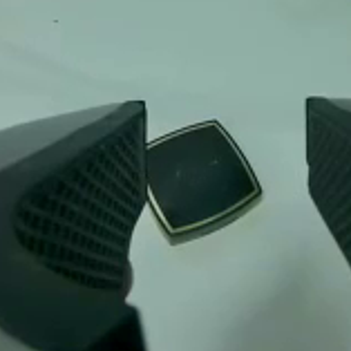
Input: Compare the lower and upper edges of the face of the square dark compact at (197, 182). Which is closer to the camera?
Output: Lower
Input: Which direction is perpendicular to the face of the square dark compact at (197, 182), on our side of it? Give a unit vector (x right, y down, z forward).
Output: x=-0.04, y=-0.41, z=-0.91
